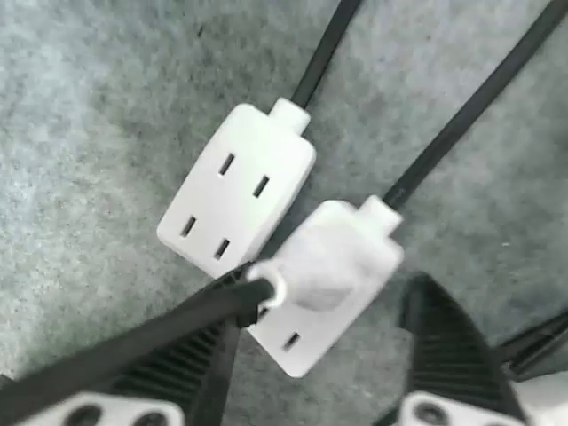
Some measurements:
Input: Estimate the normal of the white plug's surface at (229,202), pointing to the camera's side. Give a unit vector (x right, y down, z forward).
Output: (-0.27, 0.08, -0.96)
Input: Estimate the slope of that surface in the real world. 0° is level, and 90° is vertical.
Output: 5 deg
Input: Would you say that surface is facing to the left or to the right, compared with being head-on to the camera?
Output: left
